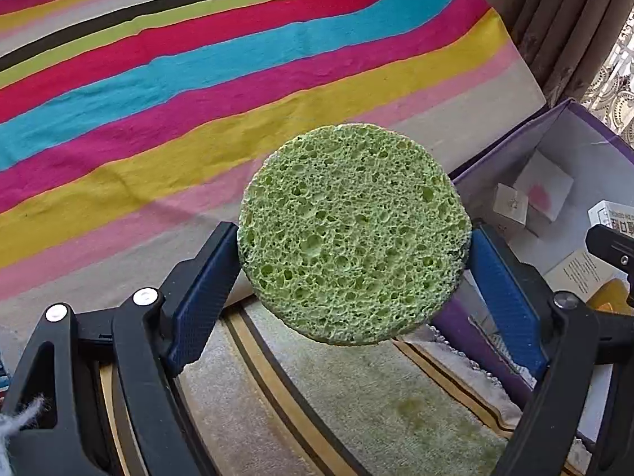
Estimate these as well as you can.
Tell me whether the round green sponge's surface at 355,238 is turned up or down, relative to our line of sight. up
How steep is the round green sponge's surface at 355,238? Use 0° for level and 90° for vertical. 15°
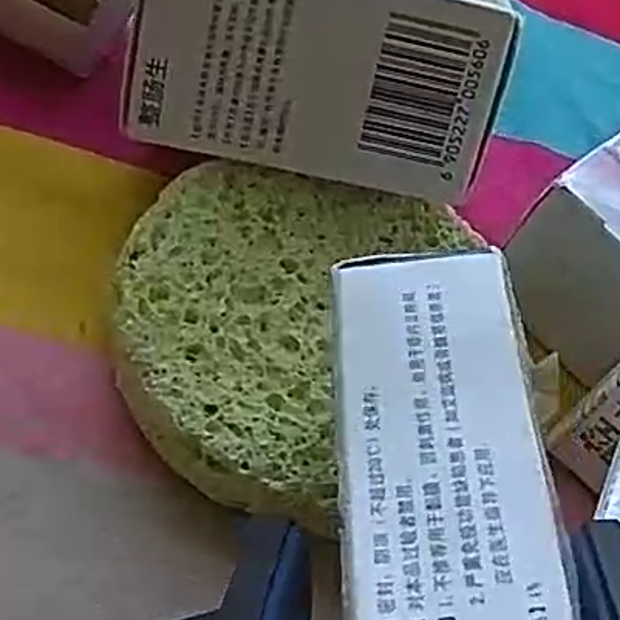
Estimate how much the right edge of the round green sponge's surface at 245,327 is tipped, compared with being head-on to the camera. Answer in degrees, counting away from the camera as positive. 16
